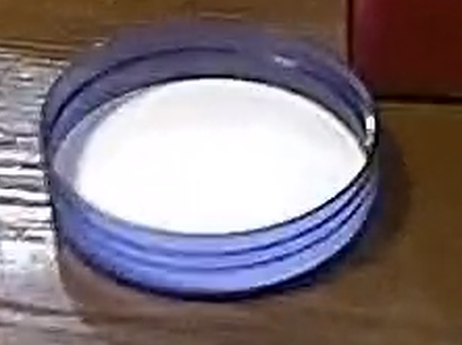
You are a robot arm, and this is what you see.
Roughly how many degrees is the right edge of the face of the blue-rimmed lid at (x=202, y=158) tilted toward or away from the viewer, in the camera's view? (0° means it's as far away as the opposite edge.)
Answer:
Toward by 5°.
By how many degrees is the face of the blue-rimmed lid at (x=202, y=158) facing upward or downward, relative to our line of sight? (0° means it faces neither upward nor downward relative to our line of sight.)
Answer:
Up by 48°.
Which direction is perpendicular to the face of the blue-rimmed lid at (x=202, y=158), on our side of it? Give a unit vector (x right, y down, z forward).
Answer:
x=-0.05, y=-0.73, z=-0.68
